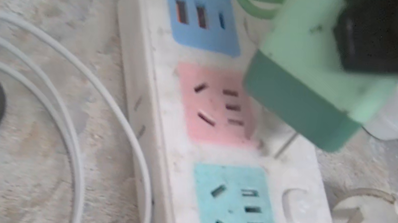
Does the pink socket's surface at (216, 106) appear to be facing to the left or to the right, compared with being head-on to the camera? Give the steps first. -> Normal (right, down, forward): x=0.48, y=-0.53, z=-0.70
Result: To the right
